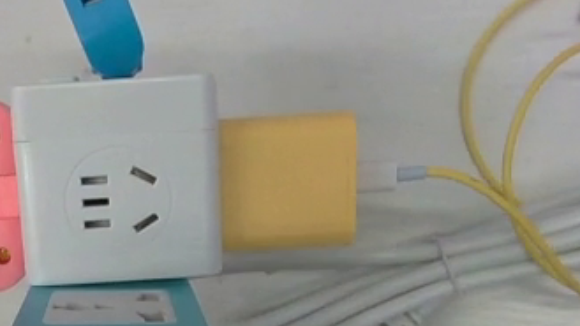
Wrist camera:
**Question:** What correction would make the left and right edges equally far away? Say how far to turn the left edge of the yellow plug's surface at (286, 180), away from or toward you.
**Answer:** Turn it away from me by 7 degrees.

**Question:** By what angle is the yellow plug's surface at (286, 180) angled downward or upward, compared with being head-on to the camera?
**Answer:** Upward by 2 degrees.

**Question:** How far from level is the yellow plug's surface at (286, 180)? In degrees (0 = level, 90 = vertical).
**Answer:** 19 degrees.

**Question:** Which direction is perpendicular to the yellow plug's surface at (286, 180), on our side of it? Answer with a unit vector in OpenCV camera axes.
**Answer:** x=0.12, y=-0.05, z=-0.99

